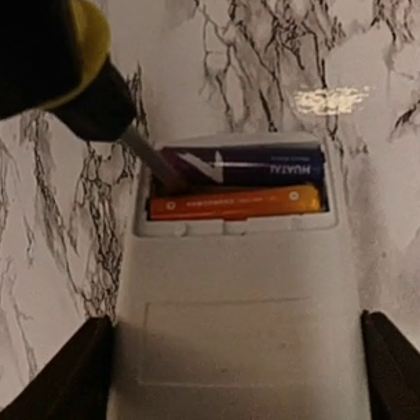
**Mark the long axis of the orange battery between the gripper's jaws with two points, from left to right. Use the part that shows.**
(x=149, y=211) and (x=319, y=196)

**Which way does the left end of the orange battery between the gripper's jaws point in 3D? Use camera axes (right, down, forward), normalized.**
[-0.99, 0.08, 0.12]

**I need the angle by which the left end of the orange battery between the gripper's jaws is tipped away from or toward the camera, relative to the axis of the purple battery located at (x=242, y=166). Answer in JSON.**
{"direction": "away", "degrees": 2}

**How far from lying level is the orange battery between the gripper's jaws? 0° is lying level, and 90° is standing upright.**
29 degrees.

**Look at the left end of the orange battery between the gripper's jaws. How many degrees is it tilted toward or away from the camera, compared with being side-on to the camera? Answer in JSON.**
{"direction": "away", "degrees": 4}

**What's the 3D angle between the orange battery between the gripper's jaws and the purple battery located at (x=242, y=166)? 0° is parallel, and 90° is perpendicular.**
6 degrees.

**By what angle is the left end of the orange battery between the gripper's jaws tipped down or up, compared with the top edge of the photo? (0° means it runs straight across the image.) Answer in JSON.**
{"direction": "down", "degrees": 5}

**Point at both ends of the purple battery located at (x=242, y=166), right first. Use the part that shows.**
(x=324, y=165) and (x=160, y=165)

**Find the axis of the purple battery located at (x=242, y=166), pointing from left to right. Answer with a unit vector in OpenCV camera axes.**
[1.00, 0.01, -0.10]

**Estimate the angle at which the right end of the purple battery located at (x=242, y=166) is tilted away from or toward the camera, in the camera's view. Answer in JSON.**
{"direction": "toward", "degrees": 2}

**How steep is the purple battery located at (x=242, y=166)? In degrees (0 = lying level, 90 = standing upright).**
30 degrees.

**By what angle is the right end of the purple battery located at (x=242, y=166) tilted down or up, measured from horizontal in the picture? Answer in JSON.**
{"direction": "none", "degrees": 0}

